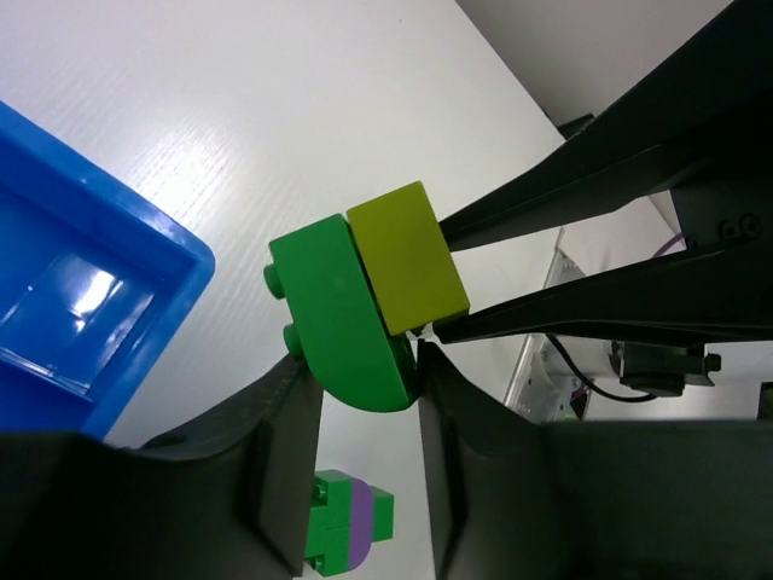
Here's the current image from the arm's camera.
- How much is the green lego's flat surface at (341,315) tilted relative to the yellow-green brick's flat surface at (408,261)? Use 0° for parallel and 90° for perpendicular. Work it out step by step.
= Normal (right, down, forward): (-0.16, -0.11, -0.98)
Other normal: (-0.15, -0.12, -0.98)
Result: 1°
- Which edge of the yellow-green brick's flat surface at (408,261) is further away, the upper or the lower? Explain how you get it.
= Normal (right, down, forward): (-0.15, -0.12, -0.98)
Result: upper
